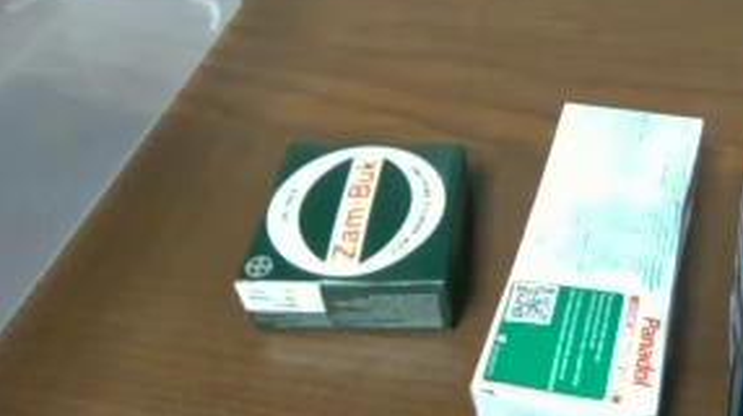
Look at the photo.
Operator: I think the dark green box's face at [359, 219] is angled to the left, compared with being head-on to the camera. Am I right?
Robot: yes
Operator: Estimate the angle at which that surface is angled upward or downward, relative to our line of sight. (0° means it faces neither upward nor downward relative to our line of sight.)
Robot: upward by 43 deg
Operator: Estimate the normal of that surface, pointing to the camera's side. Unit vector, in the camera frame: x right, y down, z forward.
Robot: (-0.19, -0.68, -0.71)
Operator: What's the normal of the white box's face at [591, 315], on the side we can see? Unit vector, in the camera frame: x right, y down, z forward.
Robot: (-0.20, -0.64, -0.74)
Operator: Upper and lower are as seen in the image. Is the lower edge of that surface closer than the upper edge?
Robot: yes
